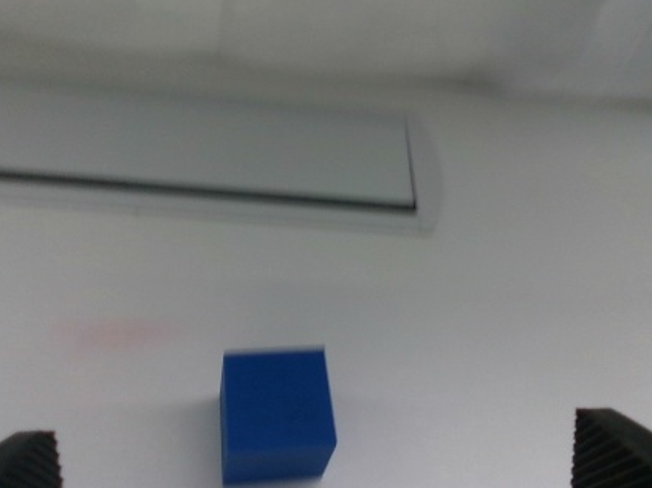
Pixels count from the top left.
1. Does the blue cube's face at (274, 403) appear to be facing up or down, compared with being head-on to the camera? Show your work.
Normal (right, down, forward): [0.14, -0.55, -0.82]
Result: Up
